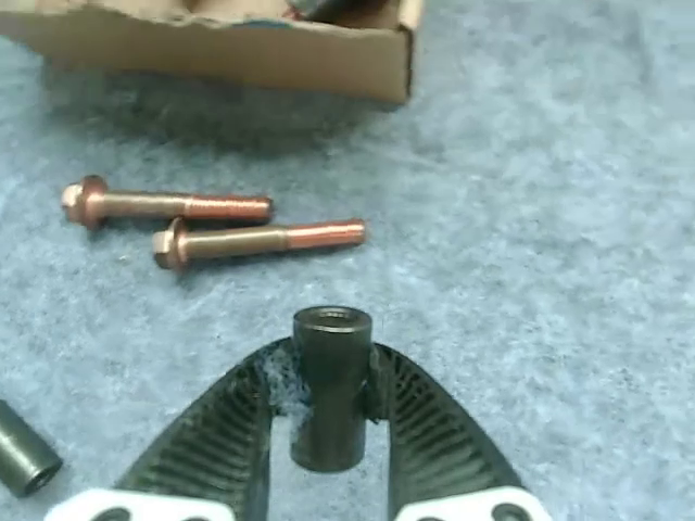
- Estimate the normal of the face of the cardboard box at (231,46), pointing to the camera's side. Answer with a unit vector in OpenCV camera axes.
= (-0.14, 0.99, 0.02)
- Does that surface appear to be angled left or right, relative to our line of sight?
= left
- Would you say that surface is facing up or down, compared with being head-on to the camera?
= down
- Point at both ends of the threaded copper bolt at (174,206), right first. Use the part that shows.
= (272,211) and (62,199)
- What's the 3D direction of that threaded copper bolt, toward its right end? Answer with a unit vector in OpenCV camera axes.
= (1.00, 0.06, -0.08)
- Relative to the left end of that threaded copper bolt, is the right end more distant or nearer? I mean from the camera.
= nearer
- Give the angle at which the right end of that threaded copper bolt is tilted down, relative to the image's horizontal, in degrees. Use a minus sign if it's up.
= 3
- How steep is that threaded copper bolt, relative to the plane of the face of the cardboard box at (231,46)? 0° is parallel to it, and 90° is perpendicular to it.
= 5°
